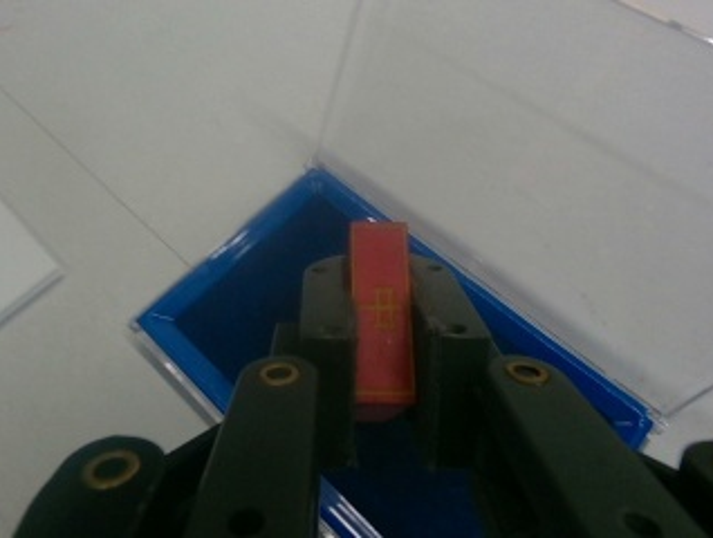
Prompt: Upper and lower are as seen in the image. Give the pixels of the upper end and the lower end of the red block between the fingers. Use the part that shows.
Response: 379,220 and 386,418

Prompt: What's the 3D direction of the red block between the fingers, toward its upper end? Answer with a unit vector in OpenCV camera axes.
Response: (-0.01, -0.92, 0.38)

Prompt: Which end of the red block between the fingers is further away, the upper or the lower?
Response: Upper

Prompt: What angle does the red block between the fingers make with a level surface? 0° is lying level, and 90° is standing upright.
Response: 4°

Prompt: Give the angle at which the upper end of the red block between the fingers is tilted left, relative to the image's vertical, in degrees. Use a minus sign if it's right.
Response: 2

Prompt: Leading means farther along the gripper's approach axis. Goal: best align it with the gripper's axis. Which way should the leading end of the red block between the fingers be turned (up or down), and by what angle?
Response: Turn it down by 49°

